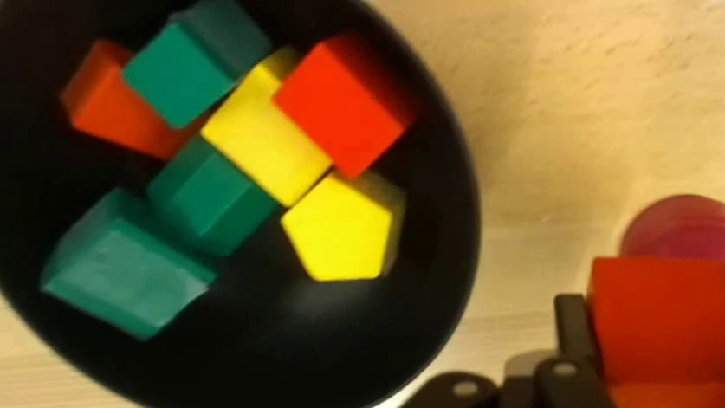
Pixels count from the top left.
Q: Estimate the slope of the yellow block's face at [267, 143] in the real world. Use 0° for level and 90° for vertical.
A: 3 degrees
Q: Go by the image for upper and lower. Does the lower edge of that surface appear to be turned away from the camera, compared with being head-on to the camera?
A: Yes
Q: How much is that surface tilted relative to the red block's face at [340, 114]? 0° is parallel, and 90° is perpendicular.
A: 5 degrees
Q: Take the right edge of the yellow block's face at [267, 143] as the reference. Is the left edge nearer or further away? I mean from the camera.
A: Further away
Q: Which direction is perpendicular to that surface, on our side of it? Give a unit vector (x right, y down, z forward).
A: [-0.22, 0.31, -0.93]
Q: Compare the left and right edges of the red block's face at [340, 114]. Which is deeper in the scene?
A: The left edge
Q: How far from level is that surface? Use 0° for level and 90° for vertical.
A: 7 degrees
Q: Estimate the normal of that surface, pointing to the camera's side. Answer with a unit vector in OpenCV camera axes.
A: [-0.28, 0.35, -0.89]
